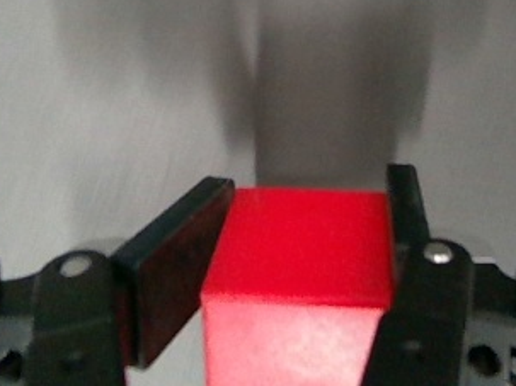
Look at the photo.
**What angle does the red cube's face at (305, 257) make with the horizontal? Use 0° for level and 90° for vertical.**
87 degrees.

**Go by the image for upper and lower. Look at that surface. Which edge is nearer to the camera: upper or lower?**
Lower.

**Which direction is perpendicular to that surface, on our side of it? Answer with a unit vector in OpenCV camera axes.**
(0.02, -0.81, -0.59)

